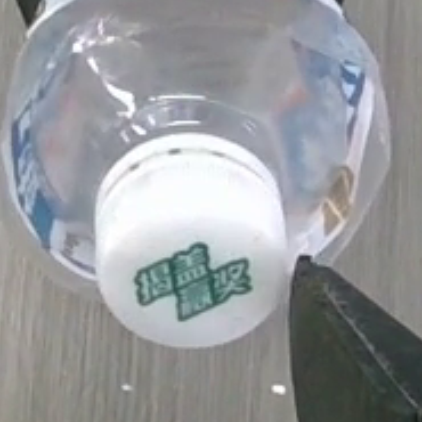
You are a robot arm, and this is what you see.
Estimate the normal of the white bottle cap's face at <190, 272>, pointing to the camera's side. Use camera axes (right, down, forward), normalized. x=0.05, y=0.53, z=-0.85
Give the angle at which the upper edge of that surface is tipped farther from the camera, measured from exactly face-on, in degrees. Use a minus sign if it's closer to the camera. -36
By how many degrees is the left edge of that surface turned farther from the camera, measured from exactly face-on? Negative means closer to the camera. -3
